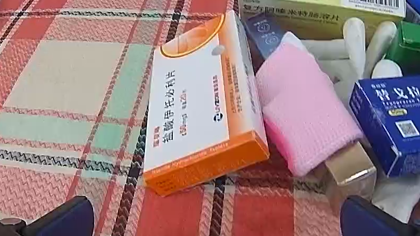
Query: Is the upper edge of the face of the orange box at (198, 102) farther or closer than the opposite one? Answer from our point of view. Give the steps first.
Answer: Normal (right, down, forward): x=-0.47, y=-0.56, z=-0.68
Result: farther
